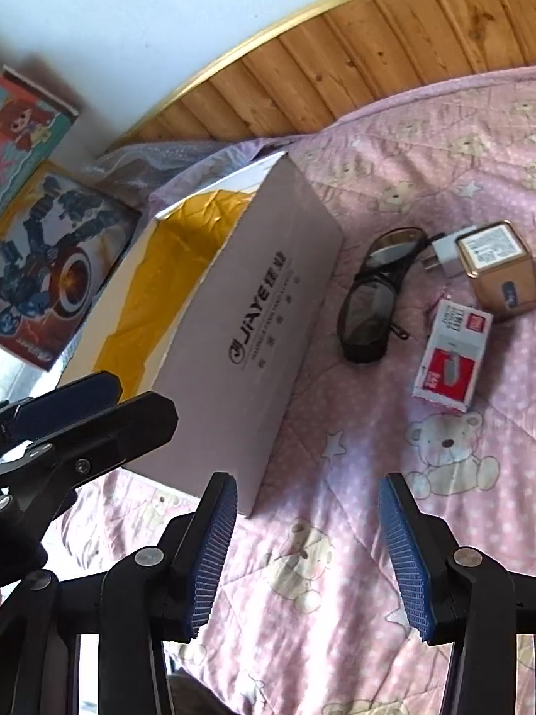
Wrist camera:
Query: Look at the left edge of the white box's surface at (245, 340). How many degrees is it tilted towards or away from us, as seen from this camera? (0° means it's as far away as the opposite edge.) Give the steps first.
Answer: Normal (right, down, forward): x=0.75, y=-0.02, z=-0.67
Result: towards by 45°
